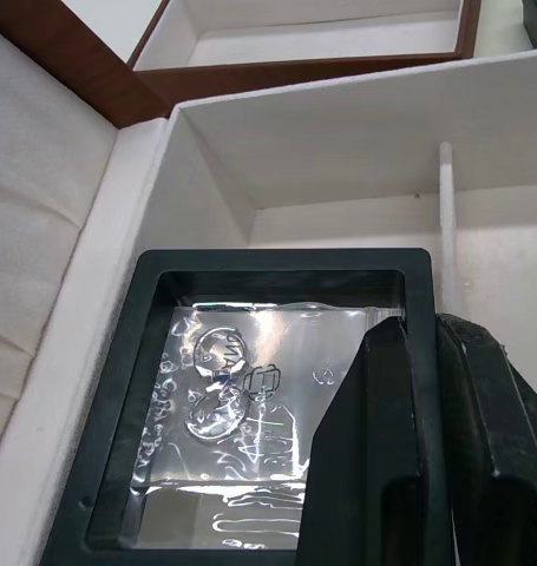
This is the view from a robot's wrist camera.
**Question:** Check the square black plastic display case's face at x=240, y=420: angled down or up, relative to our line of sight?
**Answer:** up

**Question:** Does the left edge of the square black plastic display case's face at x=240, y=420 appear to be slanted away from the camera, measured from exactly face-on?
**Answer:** yes

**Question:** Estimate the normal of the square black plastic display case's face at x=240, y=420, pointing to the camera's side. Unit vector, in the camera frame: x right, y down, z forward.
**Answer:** x=-0.20, y=-0.48, z=-0.85

